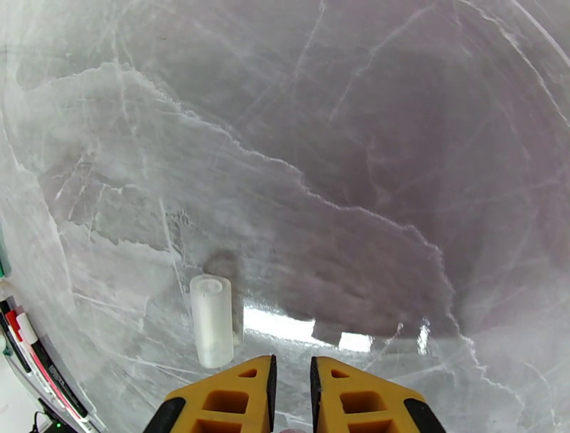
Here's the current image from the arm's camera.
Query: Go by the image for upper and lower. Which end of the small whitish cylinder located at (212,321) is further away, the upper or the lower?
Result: The lower end.
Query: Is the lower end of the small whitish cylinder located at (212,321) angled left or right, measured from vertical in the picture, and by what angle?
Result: 3° right.
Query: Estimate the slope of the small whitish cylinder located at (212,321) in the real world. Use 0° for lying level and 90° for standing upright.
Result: 2°.
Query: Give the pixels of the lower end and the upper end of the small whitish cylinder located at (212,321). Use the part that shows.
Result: (215,367) and (210,274)
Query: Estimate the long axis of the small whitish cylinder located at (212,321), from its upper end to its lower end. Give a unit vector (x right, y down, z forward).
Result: (-0.09, 0.96, 0.26)
